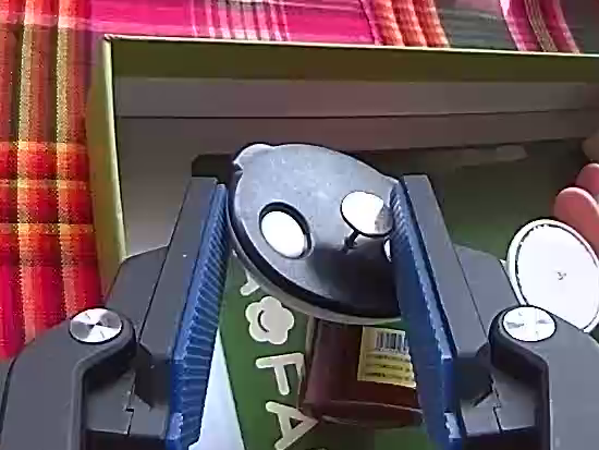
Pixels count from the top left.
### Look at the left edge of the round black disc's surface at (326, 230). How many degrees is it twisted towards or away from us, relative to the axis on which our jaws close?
towards by 16 deg

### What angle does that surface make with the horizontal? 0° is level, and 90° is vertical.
8 deg

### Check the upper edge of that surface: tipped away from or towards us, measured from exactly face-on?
away

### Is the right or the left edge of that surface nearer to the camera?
left

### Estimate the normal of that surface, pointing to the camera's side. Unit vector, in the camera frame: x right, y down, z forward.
(0.28, -0.47, -0.84)

